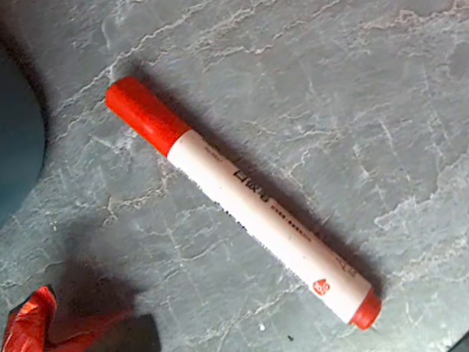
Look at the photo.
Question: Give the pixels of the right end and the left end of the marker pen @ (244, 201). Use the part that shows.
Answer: (374, 319) and (113, 83)

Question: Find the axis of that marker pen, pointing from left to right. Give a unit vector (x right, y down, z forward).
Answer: (0.74, 0.63, -0.25)

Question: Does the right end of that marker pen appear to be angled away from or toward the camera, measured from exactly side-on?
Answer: toward

